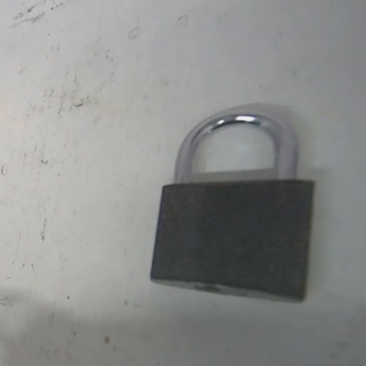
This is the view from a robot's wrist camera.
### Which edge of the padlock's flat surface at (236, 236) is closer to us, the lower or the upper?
The lower edge

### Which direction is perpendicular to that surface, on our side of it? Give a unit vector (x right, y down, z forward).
[-0.15, -0.39, -0.91]

